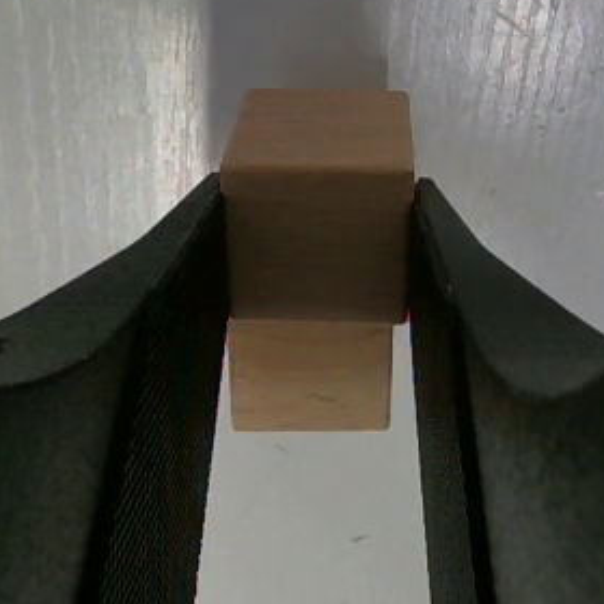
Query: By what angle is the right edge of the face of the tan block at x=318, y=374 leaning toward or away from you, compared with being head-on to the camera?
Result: away from me by 3 degrees
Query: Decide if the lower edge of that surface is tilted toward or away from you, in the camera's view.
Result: away from me
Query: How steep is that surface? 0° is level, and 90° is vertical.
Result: 3 degrees
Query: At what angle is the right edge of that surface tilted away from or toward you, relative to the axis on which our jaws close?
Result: away from me by 5 degrees
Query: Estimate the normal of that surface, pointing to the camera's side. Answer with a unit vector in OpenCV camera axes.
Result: x=0.02, y=0.59, z=-0.80
